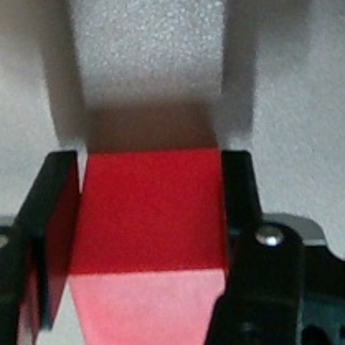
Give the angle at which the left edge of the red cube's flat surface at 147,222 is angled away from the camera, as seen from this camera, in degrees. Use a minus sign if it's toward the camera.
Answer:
6
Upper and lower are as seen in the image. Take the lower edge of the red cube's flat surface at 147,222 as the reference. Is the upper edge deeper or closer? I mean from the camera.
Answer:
Deeper
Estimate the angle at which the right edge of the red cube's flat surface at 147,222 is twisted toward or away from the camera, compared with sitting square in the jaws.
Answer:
Toward the camera by 2 degrees
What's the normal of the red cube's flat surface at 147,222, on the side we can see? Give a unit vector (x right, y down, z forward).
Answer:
(-0.07, -0.66, -0.75)
